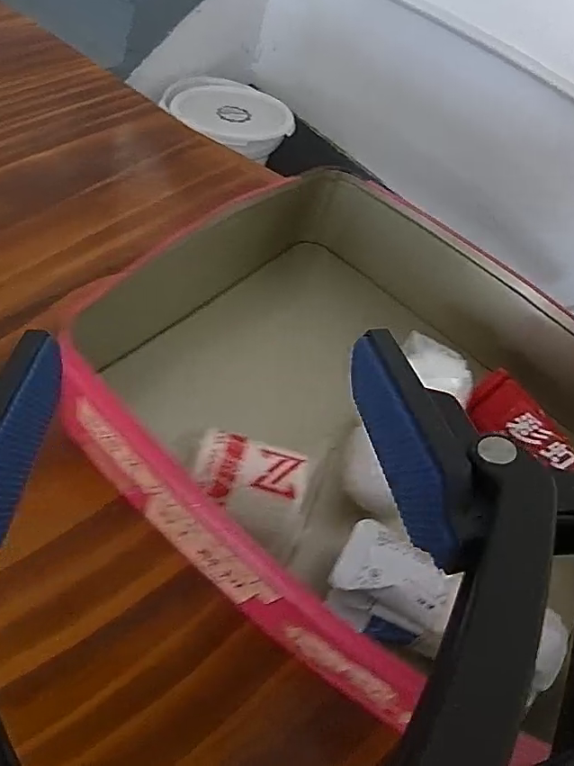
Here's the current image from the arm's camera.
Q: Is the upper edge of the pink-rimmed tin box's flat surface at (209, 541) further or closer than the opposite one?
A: Closer.
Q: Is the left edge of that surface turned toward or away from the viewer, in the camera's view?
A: Away.
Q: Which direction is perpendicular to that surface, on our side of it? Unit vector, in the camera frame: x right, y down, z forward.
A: (-0.61, 0.57, -0.55)
